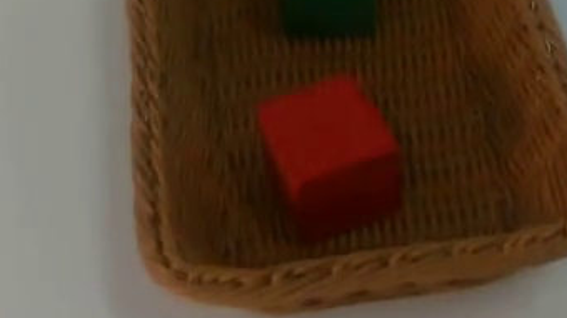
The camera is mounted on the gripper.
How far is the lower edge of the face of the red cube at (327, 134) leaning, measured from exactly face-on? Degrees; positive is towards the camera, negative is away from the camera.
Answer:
38
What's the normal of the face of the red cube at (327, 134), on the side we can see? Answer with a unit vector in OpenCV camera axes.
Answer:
[-0.09, -0.59, -0.80]
